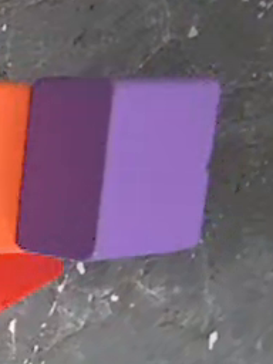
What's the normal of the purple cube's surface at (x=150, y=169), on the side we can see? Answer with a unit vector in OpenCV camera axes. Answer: (0.86, 0.10, -0.51)
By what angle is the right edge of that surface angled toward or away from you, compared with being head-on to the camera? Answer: 60 deg away.
